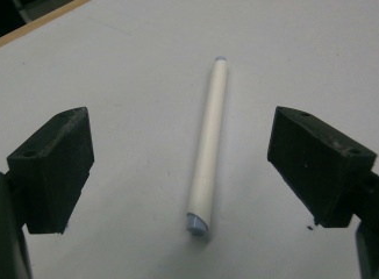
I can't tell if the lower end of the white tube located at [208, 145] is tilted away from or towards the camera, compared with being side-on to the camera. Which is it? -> Towards the camera.
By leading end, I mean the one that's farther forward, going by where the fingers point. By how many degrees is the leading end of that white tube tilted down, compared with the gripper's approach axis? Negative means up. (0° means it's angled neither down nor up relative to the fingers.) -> -35
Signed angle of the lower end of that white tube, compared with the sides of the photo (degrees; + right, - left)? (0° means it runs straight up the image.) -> -8
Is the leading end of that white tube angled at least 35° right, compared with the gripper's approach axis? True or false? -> False.
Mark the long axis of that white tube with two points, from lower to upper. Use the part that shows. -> [195, 234] and [221, 57]
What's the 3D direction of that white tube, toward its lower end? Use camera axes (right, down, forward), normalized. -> x=-0.16, y=0.77, z=-0.61
